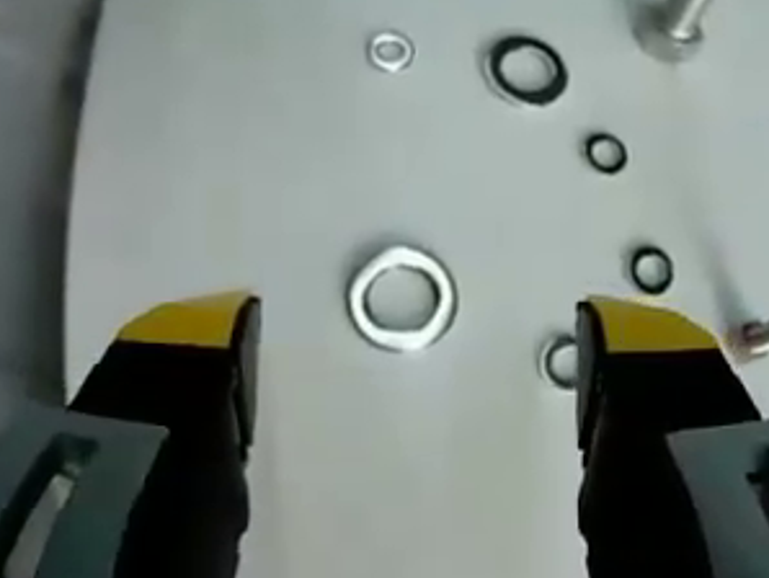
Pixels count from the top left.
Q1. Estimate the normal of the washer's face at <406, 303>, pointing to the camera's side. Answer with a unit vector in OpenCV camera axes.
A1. x=0.01, y=-0.24, z=-0.97

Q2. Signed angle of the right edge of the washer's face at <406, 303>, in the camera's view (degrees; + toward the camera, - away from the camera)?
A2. -3

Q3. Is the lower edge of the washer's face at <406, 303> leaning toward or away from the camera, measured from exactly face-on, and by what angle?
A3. toward by 13 degrees

